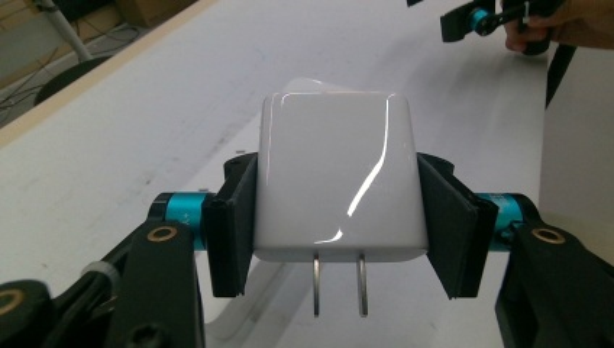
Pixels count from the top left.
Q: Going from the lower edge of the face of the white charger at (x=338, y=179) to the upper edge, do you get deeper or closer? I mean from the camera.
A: deeper
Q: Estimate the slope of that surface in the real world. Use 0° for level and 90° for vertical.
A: 20°
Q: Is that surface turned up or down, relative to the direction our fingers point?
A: up
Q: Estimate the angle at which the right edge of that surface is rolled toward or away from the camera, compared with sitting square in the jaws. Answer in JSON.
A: {"direction": "toward", "degrees": 1}
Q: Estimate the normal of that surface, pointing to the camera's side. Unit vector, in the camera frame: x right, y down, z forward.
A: (-0.02, -0.38, -0.92)
